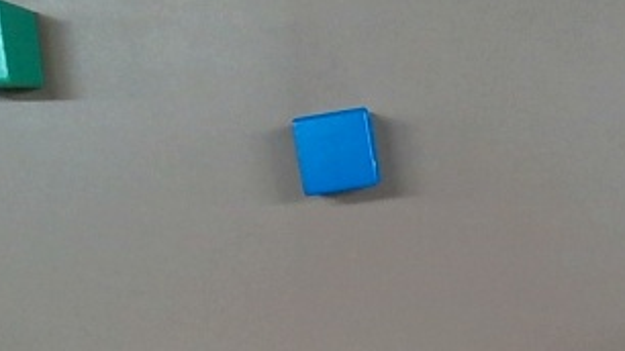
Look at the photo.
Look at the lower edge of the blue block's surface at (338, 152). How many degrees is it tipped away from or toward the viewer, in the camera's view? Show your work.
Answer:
Normal (right, down, forward): (-0.25, 0.06, -0.97)
Result: Away by 2 degrees
